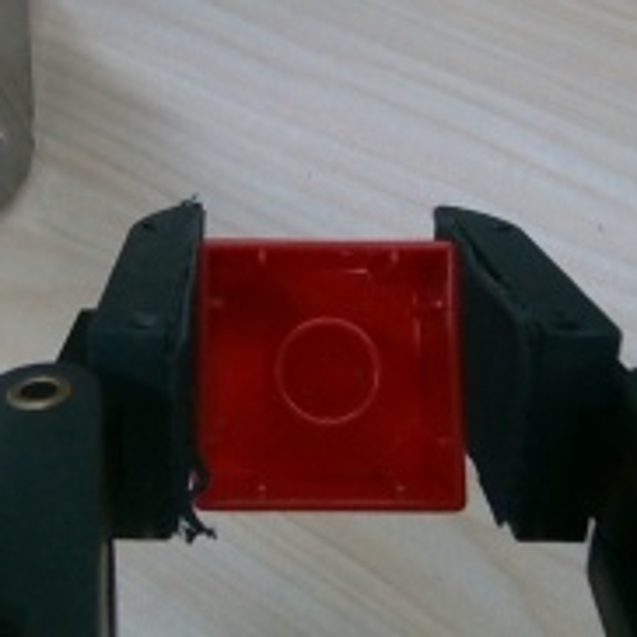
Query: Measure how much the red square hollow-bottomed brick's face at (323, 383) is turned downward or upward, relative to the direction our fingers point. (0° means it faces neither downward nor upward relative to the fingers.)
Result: 30° upward
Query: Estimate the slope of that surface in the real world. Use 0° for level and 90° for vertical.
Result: 11°
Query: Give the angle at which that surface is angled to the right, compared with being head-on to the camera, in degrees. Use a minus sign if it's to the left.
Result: 3
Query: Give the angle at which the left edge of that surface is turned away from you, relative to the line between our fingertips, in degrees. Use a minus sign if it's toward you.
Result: 2
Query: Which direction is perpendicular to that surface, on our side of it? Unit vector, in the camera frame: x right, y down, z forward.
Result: [0.05, -0.09, -1.00]
